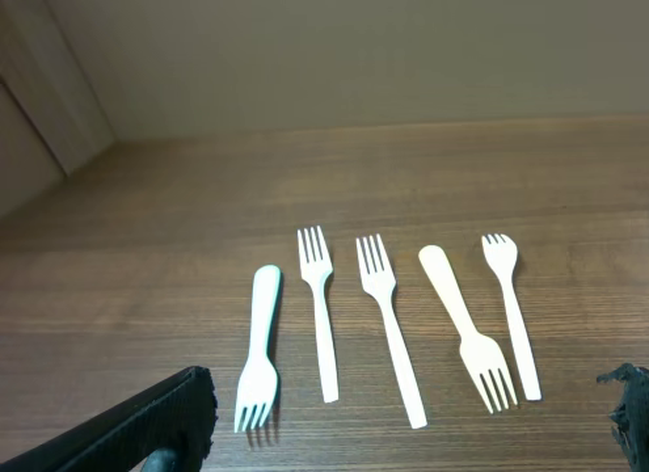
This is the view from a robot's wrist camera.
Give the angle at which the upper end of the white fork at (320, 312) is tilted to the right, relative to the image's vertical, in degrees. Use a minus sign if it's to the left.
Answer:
-7
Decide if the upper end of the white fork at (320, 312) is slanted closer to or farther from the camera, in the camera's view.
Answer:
Farther
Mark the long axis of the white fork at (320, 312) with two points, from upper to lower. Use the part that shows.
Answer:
(311, 227) and (331, 401)
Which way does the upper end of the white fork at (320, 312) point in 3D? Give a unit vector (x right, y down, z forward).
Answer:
(-0.09, -0.59, 0.80)
